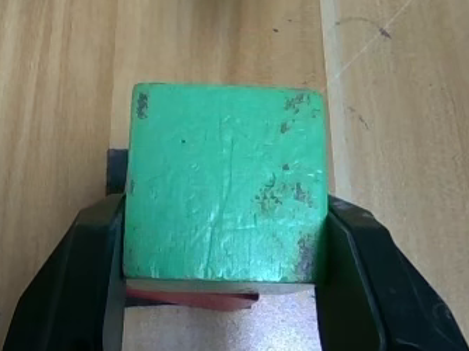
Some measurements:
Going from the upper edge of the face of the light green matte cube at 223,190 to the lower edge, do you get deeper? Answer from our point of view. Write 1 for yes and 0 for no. 0
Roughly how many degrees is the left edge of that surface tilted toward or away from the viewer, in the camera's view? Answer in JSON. {"direction": "toward", "degrees": 7}
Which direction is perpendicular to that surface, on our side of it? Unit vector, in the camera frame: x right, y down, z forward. [0.13, -0.29, -0.95]
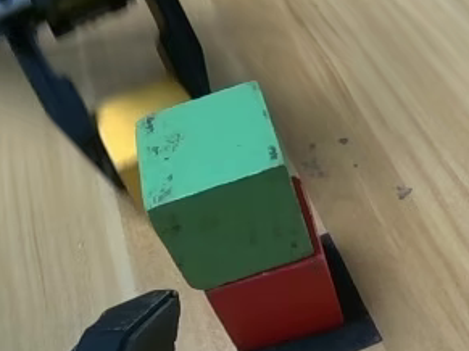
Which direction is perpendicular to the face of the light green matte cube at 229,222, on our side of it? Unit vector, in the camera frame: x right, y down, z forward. [0.16, 0.60, -0.78]
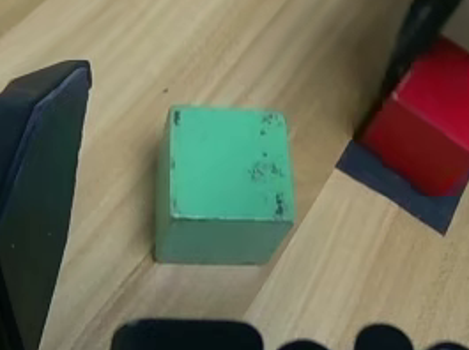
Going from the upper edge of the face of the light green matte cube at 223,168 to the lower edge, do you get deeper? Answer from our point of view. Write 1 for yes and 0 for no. 0
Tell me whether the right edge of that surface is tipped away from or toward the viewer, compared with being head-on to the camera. Away.
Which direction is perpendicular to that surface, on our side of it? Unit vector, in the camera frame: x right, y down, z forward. [0.16, -0.42, -0.89]
